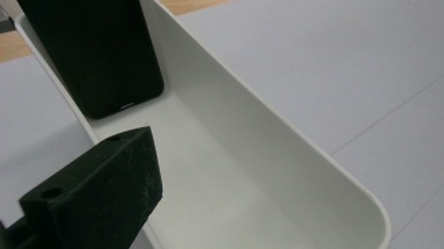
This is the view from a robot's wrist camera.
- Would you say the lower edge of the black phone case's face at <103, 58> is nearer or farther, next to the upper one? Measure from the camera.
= Farther
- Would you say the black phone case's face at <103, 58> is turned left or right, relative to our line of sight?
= Right
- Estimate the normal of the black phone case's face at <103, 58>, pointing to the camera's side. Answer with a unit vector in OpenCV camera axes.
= [0.54, 0.48, -0.69]
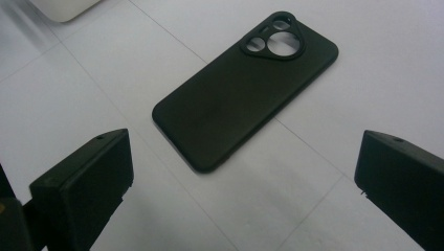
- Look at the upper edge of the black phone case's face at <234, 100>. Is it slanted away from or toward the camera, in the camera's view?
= Away
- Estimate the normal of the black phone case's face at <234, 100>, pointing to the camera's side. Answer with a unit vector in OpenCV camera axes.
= [-0.11, -0.39, -0.92]
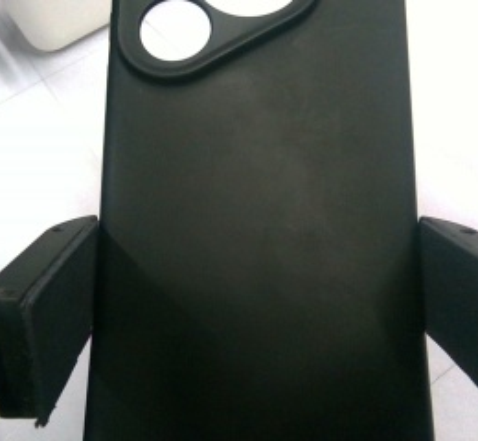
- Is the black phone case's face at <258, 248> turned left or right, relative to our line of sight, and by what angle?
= Right by 5°
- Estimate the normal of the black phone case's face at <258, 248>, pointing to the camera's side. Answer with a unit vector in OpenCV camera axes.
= [0.04, -0.08, -1.00]
